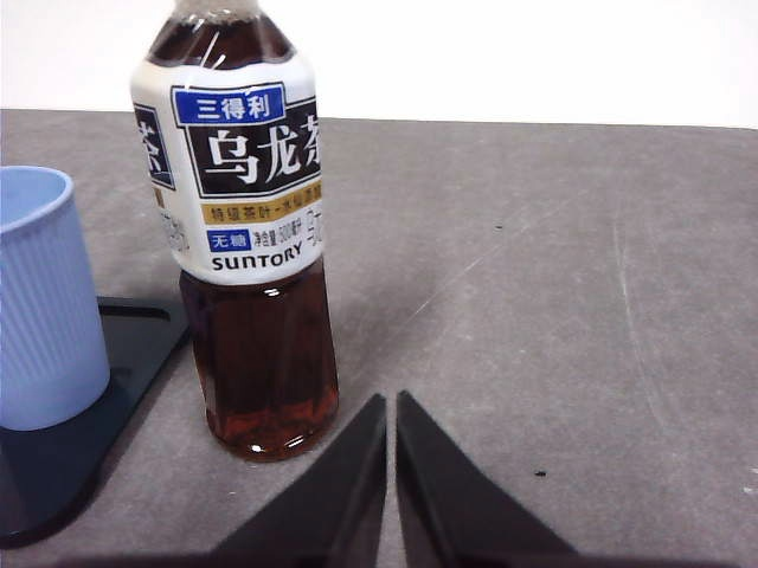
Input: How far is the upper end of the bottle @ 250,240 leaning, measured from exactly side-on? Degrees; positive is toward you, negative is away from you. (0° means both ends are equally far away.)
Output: 32
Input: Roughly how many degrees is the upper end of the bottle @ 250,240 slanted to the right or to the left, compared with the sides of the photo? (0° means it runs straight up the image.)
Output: To the left by 7°.
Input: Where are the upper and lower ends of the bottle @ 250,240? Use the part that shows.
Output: 219,0 and 276,459
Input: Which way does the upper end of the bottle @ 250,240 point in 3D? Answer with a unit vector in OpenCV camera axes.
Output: x=0.02, y=-0.85, z=-0.53
